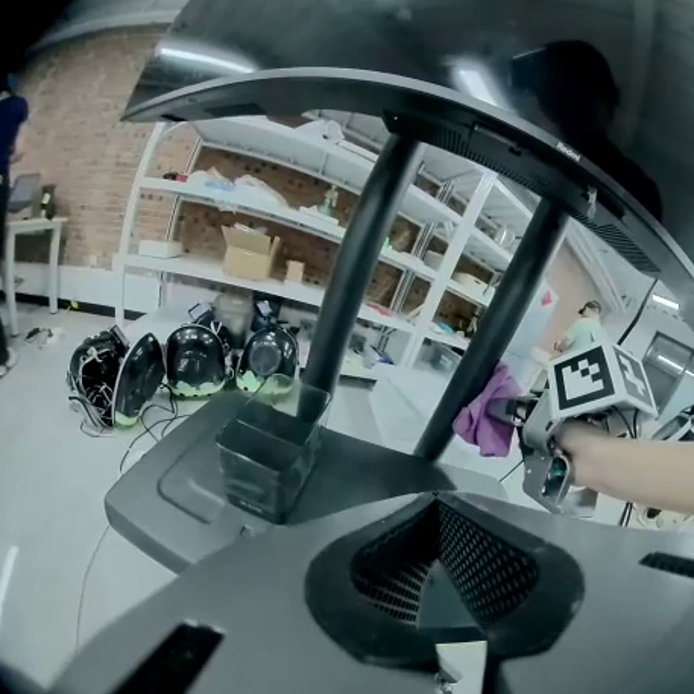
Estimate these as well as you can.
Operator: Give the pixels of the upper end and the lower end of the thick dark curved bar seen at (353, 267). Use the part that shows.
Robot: (412, 139) and (316, 390)
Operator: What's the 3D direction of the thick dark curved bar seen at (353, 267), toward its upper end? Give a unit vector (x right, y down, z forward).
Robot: [0.29, -0.90, -0.32]
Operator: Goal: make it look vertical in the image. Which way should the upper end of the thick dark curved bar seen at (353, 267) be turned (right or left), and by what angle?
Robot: turn it 21° left
